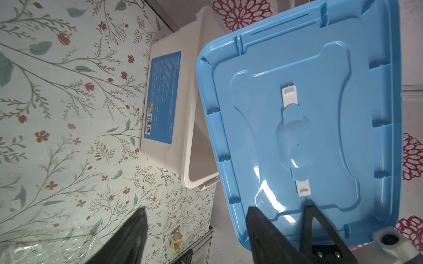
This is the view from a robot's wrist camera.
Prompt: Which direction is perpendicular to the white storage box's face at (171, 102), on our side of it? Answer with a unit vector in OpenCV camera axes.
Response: [-0.54, -0.04, -0.84]

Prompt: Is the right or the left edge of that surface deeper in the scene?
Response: the left edge

